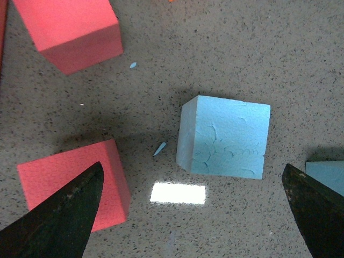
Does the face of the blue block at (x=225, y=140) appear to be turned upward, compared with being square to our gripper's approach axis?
Yes
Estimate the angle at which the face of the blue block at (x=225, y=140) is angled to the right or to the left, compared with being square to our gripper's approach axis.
To the right by 10°
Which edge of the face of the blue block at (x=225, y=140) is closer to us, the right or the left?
The left edge
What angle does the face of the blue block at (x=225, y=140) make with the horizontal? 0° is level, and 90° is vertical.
1°
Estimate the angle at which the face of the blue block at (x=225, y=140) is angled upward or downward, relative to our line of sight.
0°
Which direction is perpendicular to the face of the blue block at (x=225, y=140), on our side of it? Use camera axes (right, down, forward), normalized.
x=0.17, y=-0.05, z=-0.98
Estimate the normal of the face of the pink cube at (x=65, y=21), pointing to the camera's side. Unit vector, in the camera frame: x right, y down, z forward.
x=0.17, y=-0.03, z=-0.98
